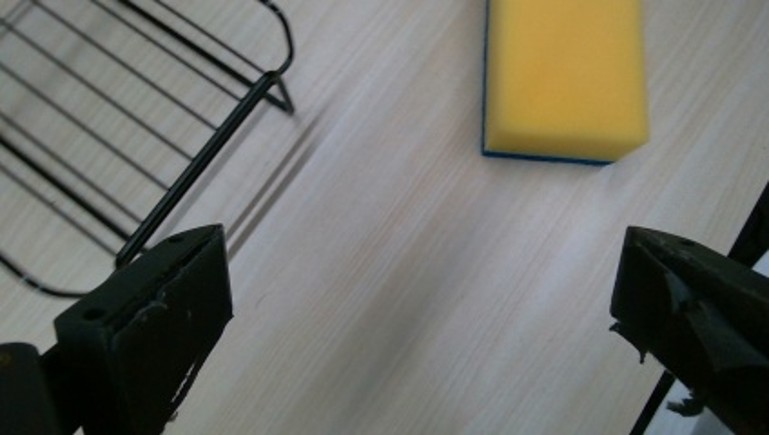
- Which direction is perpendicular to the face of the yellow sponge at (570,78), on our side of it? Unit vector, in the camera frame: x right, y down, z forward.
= (-0.02, -0.19, -0.98)
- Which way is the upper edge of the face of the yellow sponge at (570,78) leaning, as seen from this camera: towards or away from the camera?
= away from the camera
